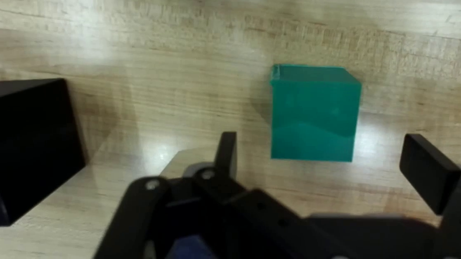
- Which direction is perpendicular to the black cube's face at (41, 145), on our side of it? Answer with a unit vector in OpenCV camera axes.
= x=0.98, y=-0.06, z=-0.17
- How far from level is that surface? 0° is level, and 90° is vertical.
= 89°.
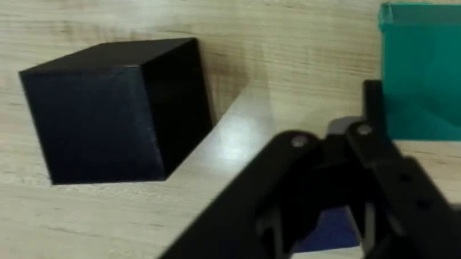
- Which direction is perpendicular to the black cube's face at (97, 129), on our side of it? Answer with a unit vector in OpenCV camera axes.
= x=-0.32, y=0.38, z=-0.87
